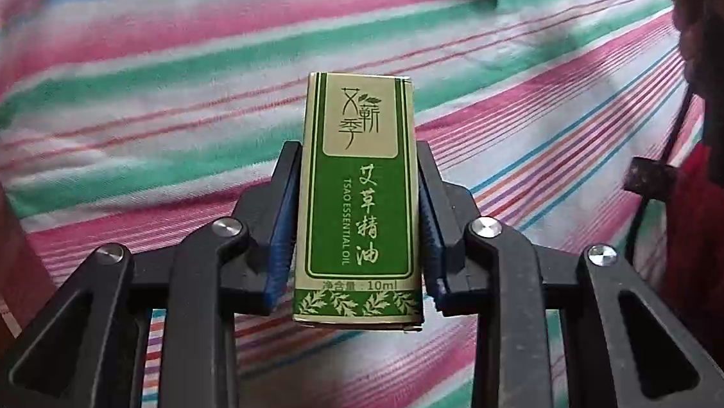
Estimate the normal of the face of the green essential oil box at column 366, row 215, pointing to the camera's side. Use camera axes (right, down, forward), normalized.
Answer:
(0.05, -0.17, -0.98)
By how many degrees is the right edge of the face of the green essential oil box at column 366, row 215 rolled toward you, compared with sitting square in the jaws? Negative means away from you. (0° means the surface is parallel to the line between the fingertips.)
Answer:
-1
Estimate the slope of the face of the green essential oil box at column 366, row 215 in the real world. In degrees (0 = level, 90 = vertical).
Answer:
15 degrees.
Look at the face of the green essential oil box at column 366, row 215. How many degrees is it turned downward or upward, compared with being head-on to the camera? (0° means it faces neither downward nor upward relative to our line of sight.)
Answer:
Upward by 8 degrees.
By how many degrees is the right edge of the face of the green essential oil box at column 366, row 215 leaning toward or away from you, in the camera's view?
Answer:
Away from me by 4 degrees.
